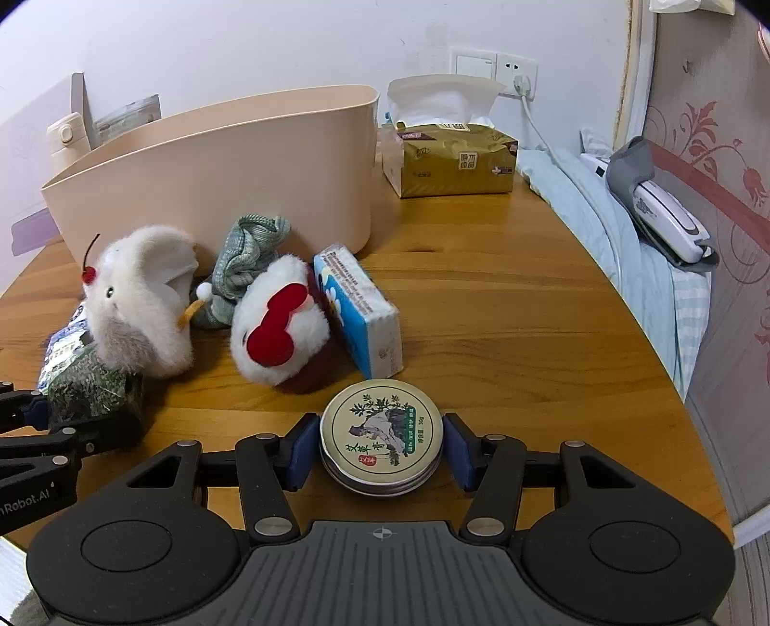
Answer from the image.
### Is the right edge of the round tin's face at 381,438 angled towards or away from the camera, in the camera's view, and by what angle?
Towards by 1°

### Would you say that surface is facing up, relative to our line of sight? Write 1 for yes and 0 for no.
1

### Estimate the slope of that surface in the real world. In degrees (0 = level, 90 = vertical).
2°

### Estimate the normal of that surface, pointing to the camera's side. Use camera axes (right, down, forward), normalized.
(-0.01, -0.72, -0.69)

